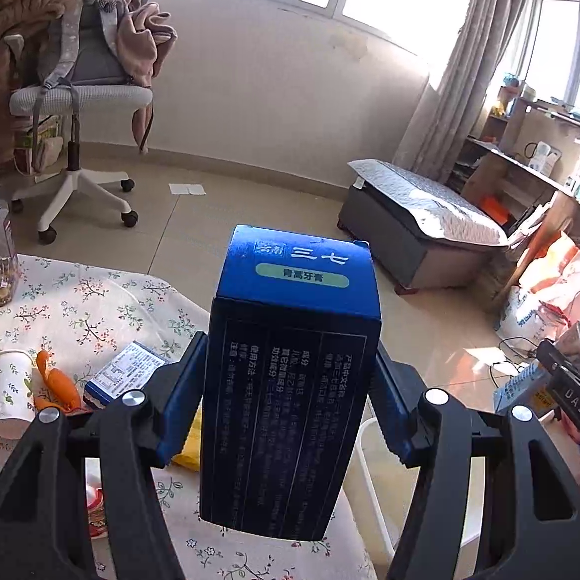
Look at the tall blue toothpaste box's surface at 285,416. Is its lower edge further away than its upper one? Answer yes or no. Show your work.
Normal (right, down, forward): (0.03, 0.09, -1.00)
Result: yes
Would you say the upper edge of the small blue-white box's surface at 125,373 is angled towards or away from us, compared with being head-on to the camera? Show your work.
Normal (right, down, forward): (0.24, -0.80, -0.55)
Result: away from us
